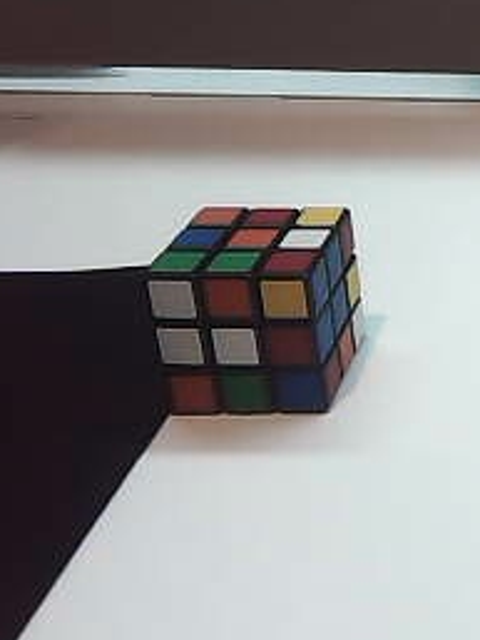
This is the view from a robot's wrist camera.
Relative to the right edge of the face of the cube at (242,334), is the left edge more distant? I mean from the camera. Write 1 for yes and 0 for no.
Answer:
1
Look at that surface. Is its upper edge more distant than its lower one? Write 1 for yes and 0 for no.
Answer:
0
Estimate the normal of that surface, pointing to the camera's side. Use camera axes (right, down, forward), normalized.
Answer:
[-0.30, 0.50, -0.81]
